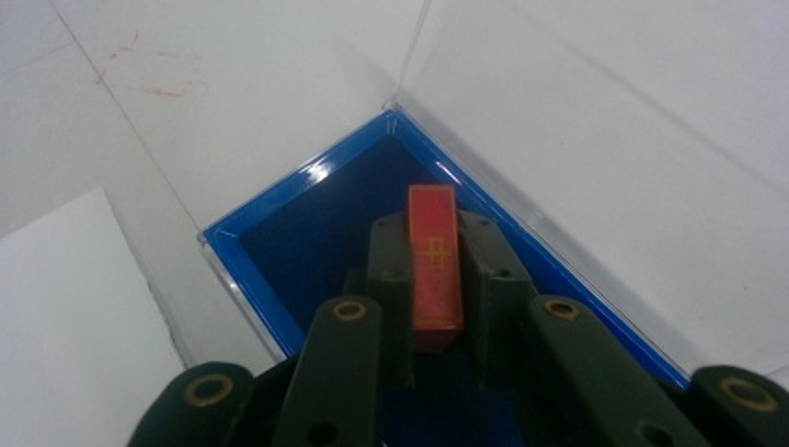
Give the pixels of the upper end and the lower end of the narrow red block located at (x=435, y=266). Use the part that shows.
(x=431, y=184) and (x=440, y=351)
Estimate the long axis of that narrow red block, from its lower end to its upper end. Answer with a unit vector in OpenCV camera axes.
[-0.01, -0.89, 0.45]
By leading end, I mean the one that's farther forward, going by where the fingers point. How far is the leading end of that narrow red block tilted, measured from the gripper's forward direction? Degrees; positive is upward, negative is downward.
45
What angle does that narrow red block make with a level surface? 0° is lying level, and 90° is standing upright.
2 degrees
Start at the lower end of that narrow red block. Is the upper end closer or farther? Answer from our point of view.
farther
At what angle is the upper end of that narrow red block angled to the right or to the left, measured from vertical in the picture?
to the left by 3 degrees
